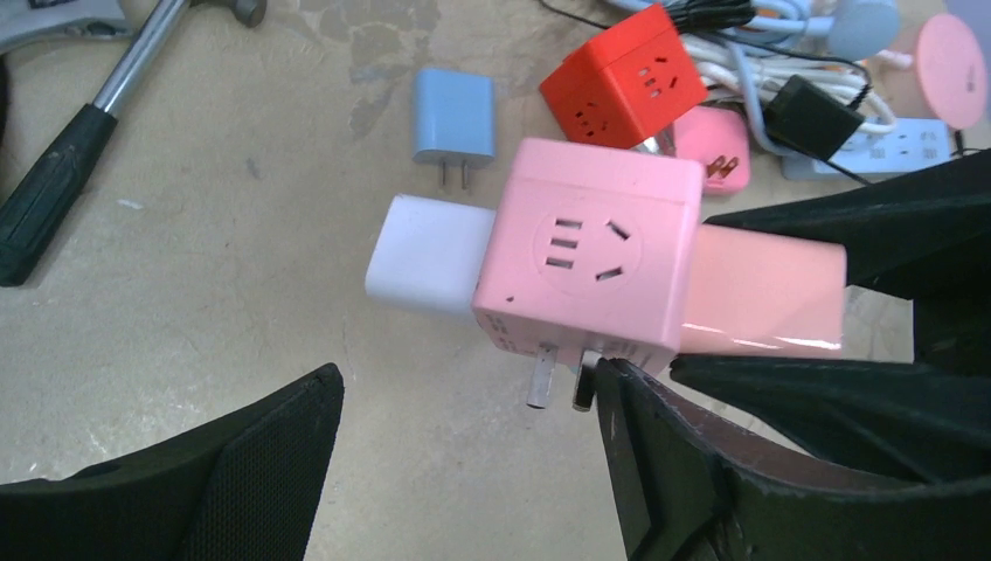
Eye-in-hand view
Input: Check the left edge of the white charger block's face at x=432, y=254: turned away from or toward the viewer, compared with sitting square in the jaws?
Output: Away
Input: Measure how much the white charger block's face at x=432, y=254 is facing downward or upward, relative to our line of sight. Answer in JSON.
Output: {"direction": "up", "degrees": 22}
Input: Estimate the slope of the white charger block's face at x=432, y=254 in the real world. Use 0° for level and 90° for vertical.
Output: 35°
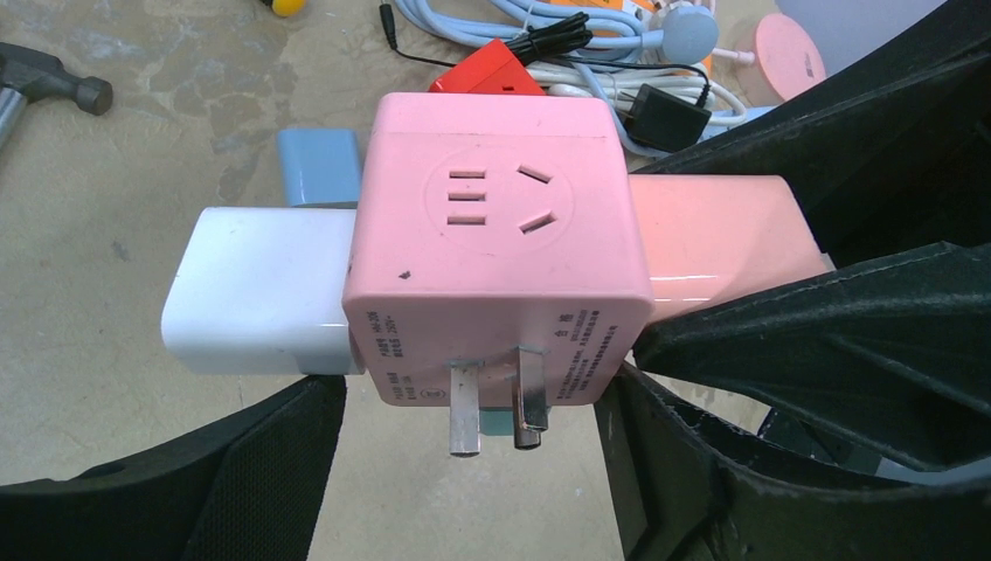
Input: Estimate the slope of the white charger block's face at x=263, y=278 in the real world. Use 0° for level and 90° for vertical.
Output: 28°
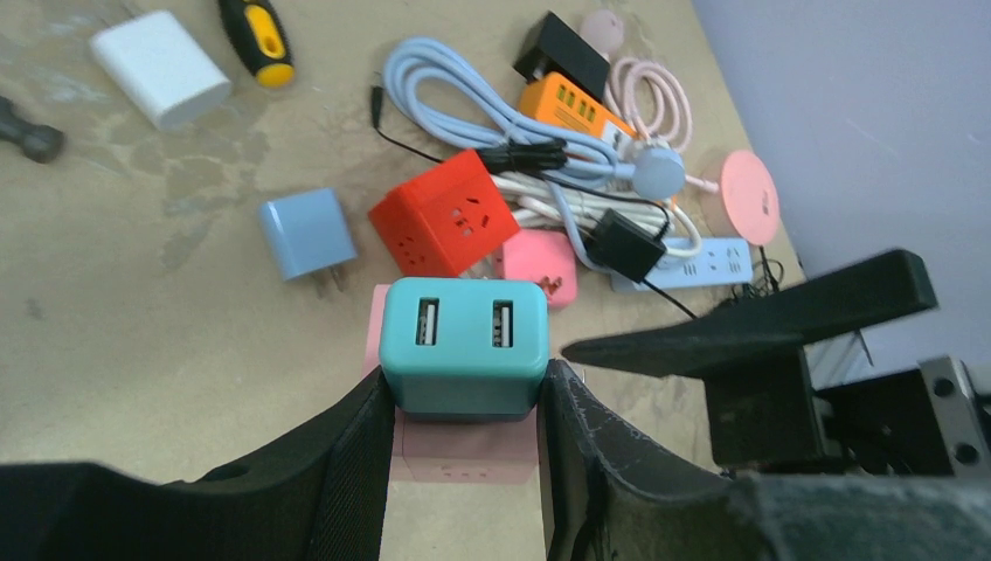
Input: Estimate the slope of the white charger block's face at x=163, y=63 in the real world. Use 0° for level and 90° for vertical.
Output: 1°
